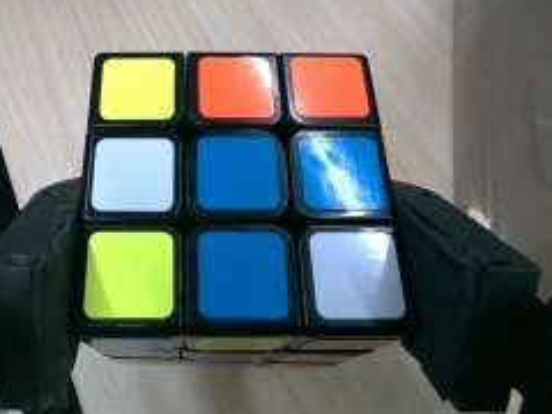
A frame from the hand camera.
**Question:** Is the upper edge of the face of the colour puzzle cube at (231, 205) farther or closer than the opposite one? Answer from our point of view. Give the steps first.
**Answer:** Normal (right, down, forward): (0.17, -0.34, -0.92)
Result: Farther

